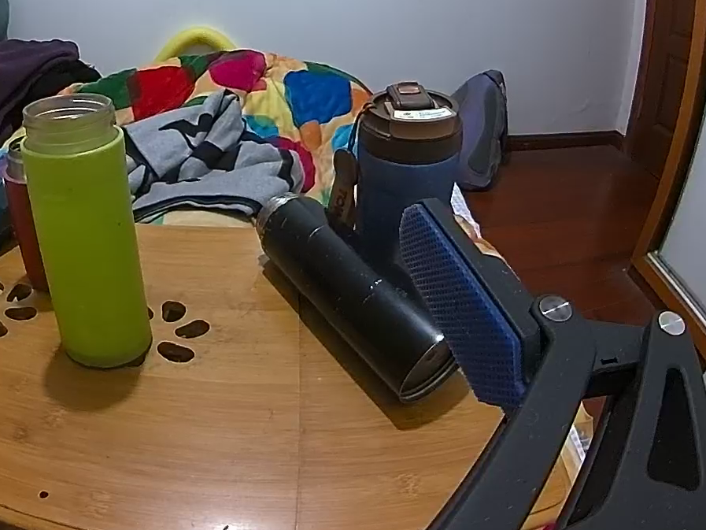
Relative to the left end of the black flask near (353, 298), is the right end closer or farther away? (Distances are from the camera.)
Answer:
Closer.
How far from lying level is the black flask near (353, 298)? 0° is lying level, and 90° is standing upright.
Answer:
0°.
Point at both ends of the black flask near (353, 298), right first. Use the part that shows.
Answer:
(442, 383) and (265, 209)
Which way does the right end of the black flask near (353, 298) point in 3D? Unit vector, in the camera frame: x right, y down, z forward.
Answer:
x=0.57, y=0.52, z=-0.63
